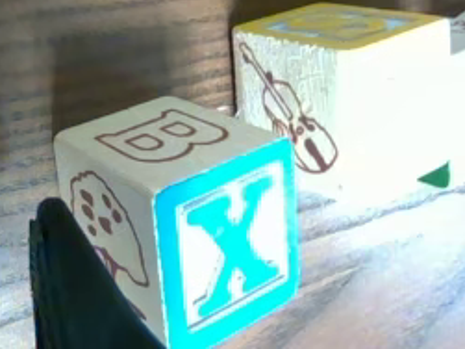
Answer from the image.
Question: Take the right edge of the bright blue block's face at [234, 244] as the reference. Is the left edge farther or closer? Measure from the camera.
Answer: Closer.

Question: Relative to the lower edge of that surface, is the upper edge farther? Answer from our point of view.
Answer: No.

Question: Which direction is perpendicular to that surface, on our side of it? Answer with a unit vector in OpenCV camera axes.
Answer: x=0.69, y=0.31, z=-0.65

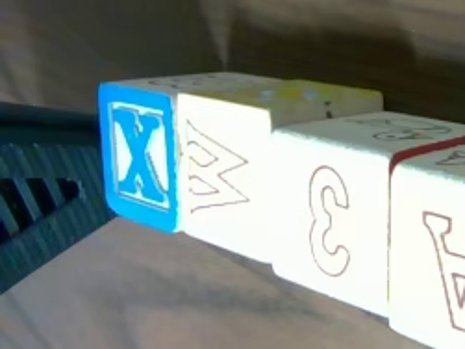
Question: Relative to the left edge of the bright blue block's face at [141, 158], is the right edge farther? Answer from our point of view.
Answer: No.

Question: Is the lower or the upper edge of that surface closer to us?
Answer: Upper.

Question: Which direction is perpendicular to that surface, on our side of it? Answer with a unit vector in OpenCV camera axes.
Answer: x=-0.83, y=0.20, z=-0.52

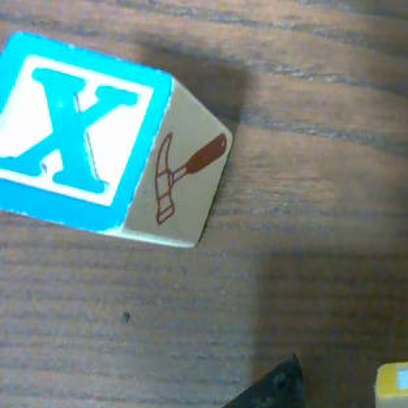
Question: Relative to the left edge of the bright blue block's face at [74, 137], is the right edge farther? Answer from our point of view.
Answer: No.

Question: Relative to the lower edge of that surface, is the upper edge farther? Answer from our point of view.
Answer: Yes.

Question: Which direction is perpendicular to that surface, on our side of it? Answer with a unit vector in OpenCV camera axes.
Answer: x=-0.37, y=-0.19, z=-0.91

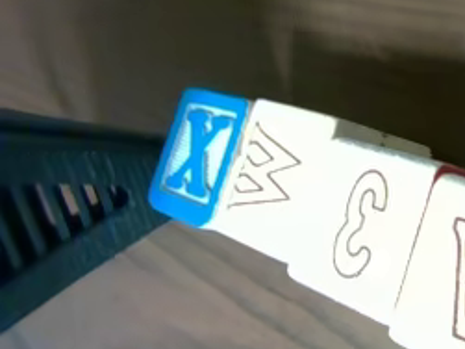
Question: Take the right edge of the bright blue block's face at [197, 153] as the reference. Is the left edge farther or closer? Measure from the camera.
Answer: Farther.

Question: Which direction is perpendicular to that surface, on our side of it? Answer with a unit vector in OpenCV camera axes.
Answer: x=-0.81, y=-0.17, z=-0.57

